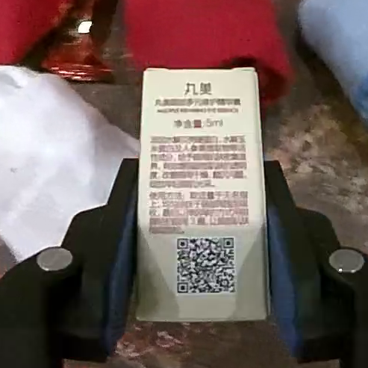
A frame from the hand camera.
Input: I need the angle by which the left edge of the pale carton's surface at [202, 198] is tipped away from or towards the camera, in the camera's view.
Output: 0°.
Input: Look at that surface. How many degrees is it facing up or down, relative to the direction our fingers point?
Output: 45° up.
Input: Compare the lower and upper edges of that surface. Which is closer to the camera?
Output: The lower edge.
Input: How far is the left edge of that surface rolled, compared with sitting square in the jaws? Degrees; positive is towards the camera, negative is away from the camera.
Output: -2
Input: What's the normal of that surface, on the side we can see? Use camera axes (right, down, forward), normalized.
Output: [-0.05, -0.21, -0.98]
